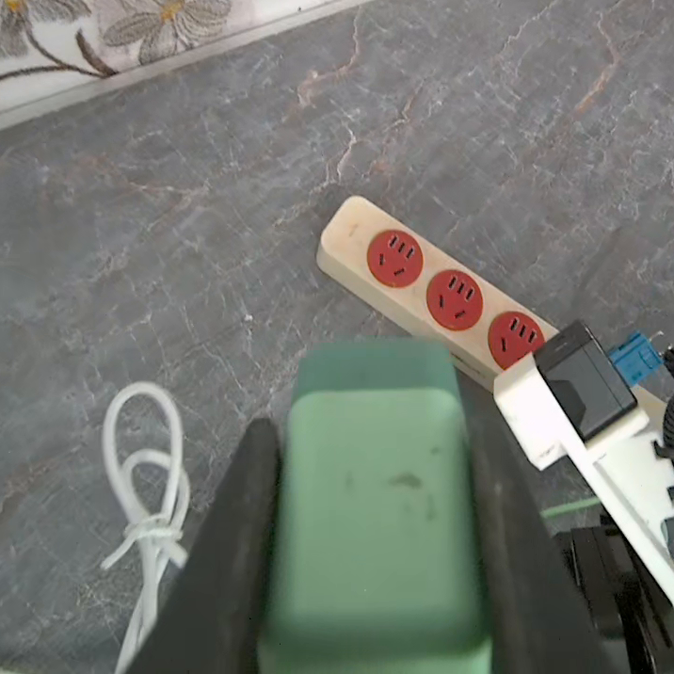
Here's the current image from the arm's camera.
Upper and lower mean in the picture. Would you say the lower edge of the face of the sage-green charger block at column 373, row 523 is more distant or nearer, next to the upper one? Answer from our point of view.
Nearer
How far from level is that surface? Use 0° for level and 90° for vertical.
28°
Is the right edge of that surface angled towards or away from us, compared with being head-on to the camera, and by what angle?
Towards us by 4°
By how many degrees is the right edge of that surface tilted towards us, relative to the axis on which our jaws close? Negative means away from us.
3
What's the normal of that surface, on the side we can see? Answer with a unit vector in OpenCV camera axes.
[-0.09, -0.67, -0.73]
